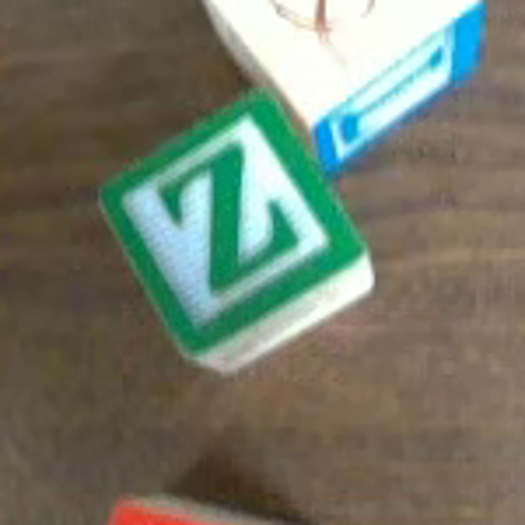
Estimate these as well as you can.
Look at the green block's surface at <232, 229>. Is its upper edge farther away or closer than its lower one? Farther away
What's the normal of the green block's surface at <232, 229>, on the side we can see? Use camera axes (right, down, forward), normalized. [-0.12, -0.15, -0.98]
